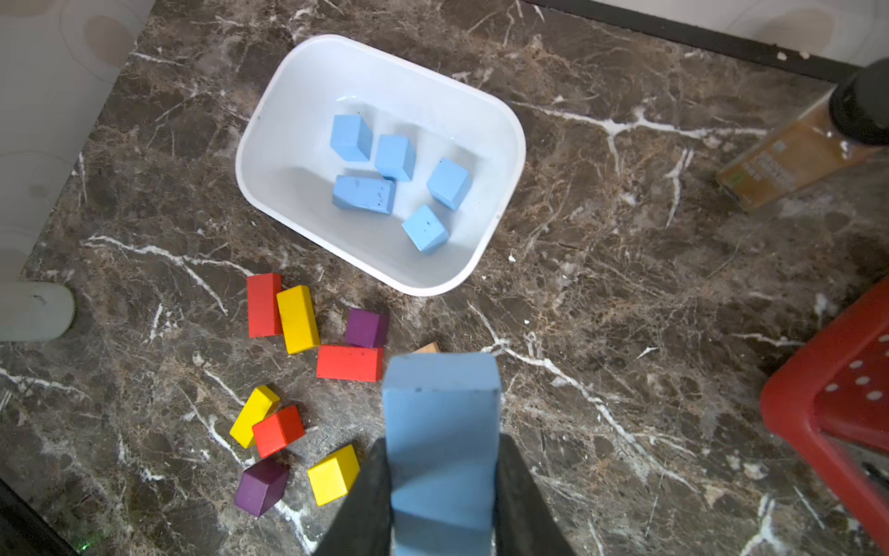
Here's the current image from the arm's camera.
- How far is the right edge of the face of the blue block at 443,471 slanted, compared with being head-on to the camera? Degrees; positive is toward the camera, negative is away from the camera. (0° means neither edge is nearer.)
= 2
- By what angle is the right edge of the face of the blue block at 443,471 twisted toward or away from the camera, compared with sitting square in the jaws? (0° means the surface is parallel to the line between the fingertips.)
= toward by 1°
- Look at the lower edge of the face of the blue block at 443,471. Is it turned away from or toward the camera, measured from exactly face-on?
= away
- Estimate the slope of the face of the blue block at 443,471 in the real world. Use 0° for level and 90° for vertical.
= 25°
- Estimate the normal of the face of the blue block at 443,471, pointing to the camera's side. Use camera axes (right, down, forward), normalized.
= x=-0.01, y=0.27, z=-0.96
